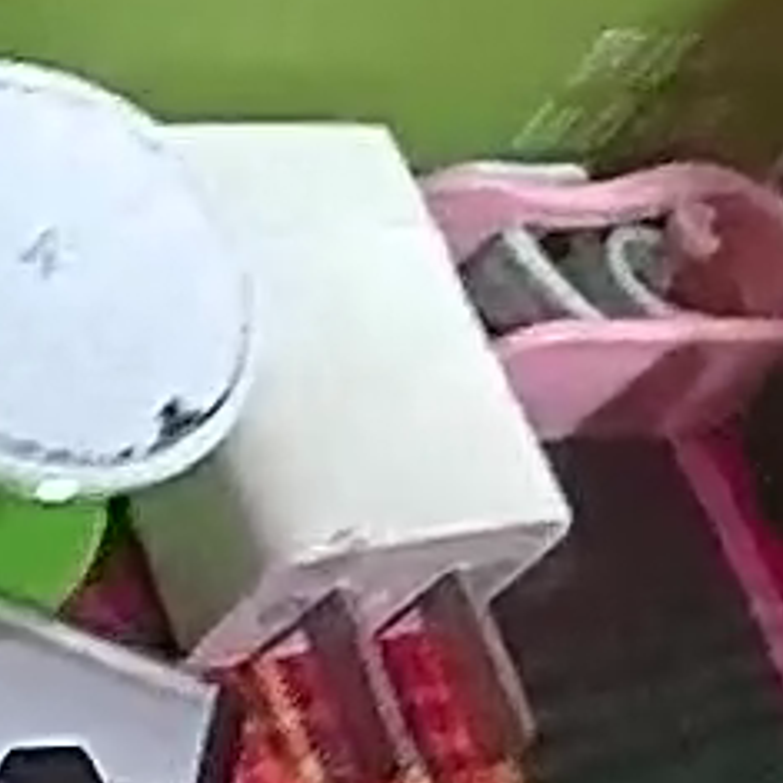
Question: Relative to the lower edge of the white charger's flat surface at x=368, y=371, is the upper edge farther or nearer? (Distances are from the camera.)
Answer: Farther

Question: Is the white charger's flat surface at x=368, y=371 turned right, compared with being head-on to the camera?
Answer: Yes

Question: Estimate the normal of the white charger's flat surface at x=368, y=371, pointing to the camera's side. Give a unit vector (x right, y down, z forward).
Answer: x=0.55, y=-0.51, z=-0.66

